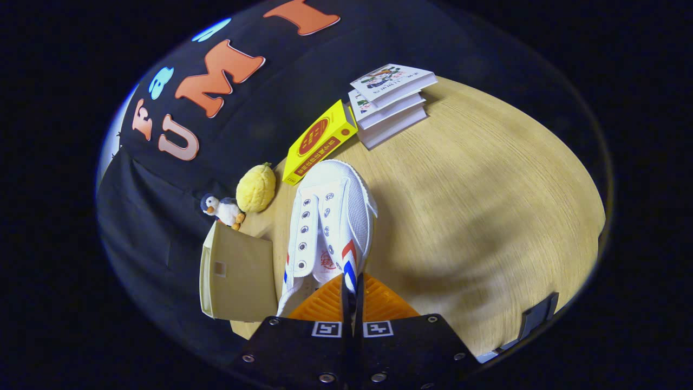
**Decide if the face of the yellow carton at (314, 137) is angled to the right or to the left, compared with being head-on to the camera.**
to the left

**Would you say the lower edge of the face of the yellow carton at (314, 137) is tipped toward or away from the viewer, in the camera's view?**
toward the viewer

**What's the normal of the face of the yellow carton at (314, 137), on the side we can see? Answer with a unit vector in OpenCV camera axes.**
x=-0.71, y=-0.35, z=-0.61

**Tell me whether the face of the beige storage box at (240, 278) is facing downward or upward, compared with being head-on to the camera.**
upward

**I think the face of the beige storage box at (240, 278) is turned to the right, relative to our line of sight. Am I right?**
yes

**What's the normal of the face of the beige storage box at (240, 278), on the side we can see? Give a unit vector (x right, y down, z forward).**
x=0.78, y=-0.54, z=-0.33

